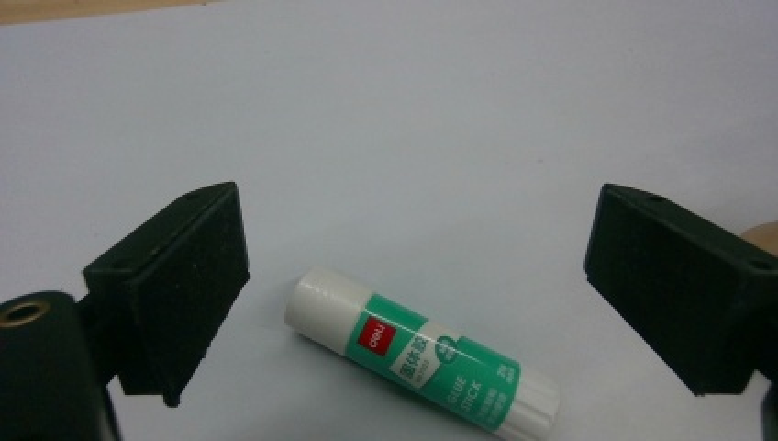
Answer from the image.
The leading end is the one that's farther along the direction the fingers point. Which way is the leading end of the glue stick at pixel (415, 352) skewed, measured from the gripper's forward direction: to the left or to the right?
left
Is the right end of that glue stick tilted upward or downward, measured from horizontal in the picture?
down
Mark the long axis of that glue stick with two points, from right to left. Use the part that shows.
(552, 425) and (295, 288)
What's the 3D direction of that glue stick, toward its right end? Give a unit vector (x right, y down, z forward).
[0.89, 0.42, -0.19]
